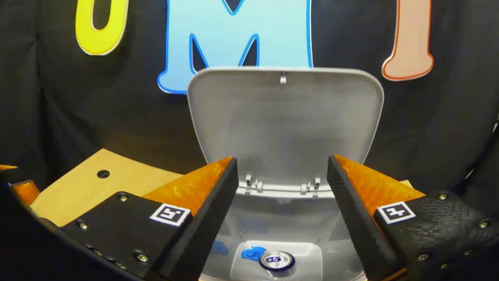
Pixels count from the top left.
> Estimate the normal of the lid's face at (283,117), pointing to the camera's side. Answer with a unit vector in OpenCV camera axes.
[-0.23, 0.66, -0.71]
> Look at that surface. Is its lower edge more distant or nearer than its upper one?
More distant
